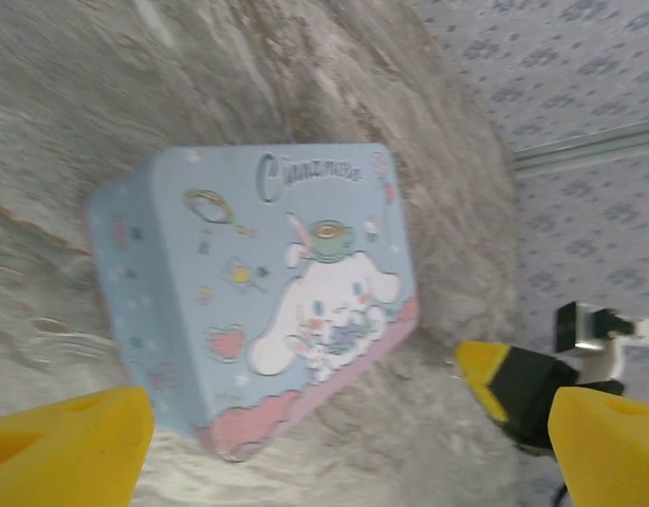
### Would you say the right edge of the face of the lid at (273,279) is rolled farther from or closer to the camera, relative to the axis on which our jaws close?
farther from the camera

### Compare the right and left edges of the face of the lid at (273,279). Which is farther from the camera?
the right edge

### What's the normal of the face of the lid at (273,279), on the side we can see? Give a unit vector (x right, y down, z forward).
[0.75, -0.08, -0.66]

